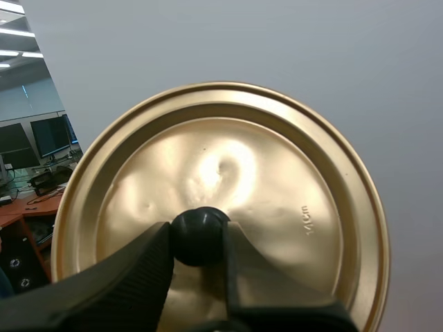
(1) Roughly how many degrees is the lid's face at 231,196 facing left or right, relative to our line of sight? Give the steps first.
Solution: Normal (right, down, forward): x=-0.15, y=-0.23, z=-0.96
Result: 7° left
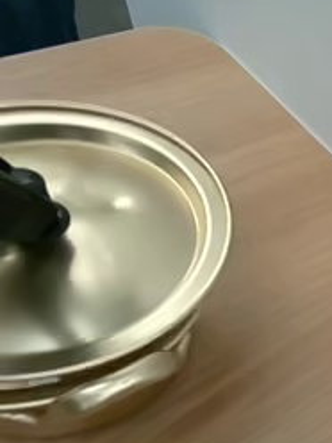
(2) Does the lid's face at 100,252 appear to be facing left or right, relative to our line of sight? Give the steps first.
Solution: Normal (right, down, forward): x=-0.12, y=-0.68, z=-0.72
Result: left
